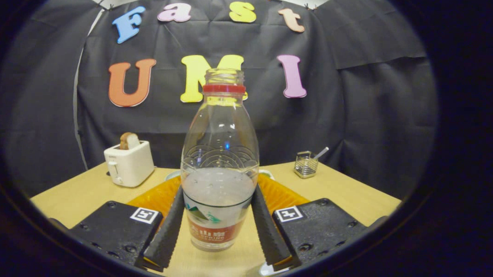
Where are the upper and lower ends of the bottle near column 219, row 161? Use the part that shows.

column 225, row 68 and column 212, row 251

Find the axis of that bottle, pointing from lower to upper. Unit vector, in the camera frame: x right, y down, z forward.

(0.06, -1.00, -0.08)

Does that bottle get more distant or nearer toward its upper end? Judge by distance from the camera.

Nearer

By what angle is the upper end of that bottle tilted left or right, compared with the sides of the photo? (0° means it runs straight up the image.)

4° right

